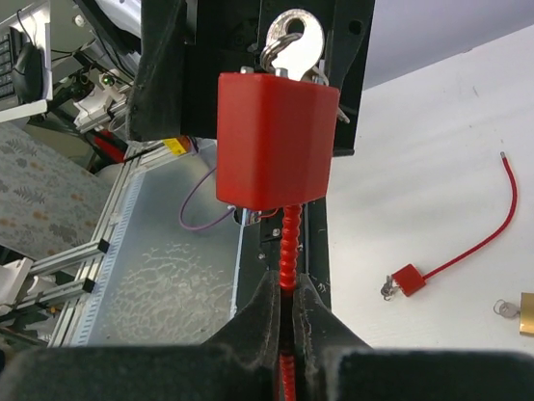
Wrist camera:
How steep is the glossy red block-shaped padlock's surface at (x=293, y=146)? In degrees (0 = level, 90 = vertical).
88°
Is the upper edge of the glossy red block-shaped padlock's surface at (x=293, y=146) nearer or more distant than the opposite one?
nearer
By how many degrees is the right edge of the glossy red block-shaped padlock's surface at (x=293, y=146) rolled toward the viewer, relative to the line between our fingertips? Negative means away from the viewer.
-40
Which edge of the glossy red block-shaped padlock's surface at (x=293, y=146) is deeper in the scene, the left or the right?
right
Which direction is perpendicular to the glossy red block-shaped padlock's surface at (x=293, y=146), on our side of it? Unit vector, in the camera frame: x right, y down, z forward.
x=0.59, y=0.27, z=-0.76
